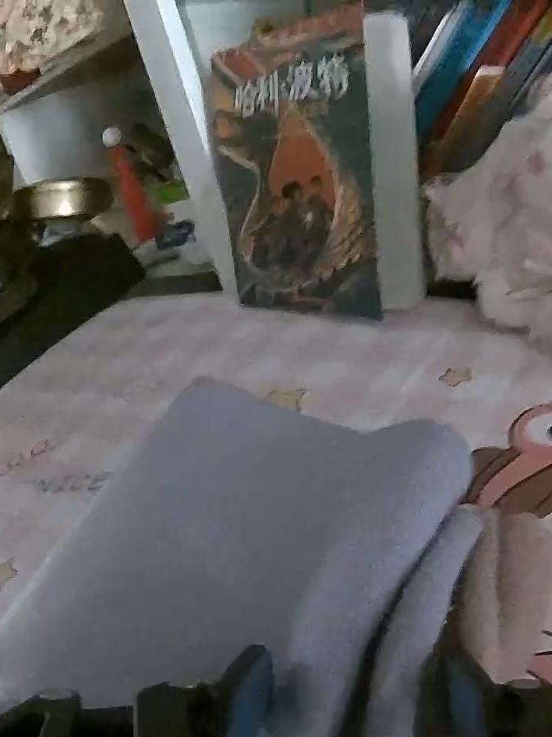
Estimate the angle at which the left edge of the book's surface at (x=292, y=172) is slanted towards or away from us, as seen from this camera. Away by 48 deg.
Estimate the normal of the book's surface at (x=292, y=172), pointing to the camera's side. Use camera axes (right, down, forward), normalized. x=-0.75, y=0.30, z=-0.59
